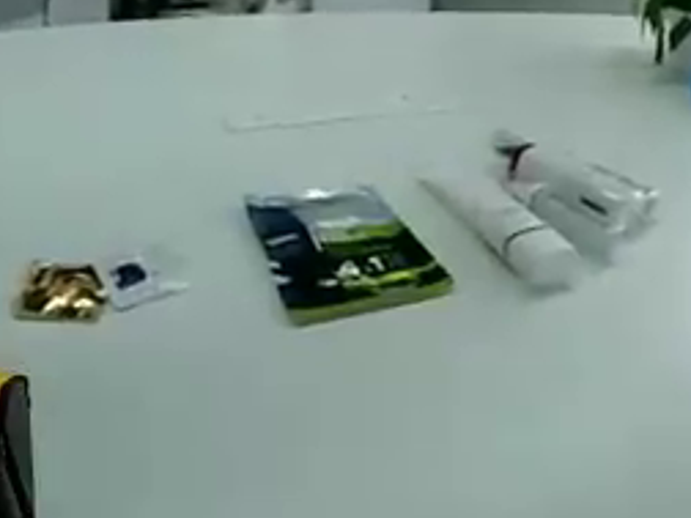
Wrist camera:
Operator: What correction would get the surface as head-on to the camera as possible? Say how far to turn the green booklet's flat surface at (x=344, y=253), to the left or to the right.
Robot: turn it 6° left
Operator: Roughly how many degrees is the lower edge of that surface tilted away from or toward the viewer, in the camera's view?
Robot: 55° toward
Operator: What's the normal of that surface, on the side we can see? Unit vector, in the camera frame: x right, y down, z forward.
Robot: (0.06, -0.81, -0.59)
